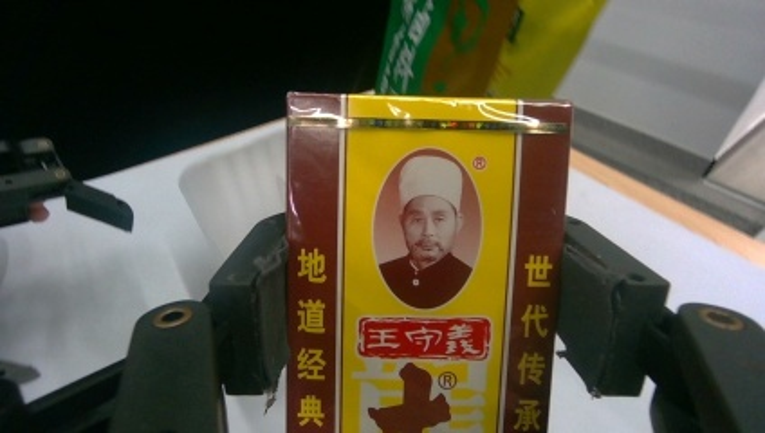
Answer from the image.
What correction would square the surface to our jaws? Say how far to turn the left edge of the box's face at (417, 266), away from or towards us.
0 degrees
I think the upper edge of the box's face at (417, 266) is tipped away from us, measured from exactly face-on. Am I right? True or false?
False
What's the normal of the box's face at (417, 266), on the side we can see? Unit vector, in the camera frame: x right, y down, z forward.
[0.01, 0.11, -0.99]
